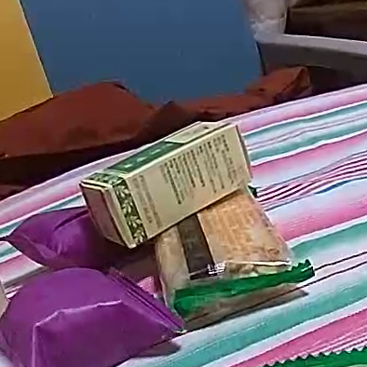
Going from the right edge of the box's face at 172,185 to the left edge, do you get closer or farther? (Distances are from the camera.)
closer
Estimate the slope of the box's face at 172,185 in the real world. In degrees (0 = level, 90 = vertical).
88°
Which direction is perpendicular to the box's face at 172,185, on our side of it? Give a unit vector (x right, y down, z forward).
x=0.52, y=0.07, z=-0.85
